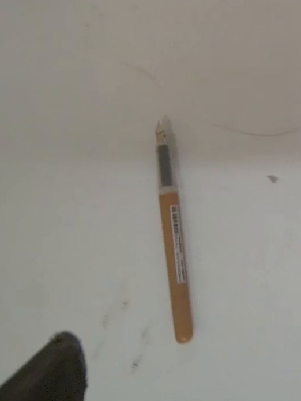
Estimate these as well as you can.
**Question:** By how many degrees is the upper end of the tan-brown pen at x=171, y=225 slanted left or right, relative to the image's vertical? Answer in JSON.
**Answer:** {"direction": "left", "degrees": 6}

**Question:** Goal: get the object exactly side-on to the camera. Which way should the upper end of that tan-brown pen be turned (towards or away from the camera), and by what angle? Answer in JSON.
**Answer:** {"turn": "towards", "degrees": 8}

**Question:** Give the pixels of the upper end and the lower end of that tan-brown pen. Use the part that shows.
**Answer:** x=160, y=117 and x=184, y=342

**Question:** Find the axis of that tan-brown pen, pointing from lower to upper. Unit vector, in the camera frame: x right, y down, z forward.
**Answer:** x=-0.12, y=-0.97, z=0.19

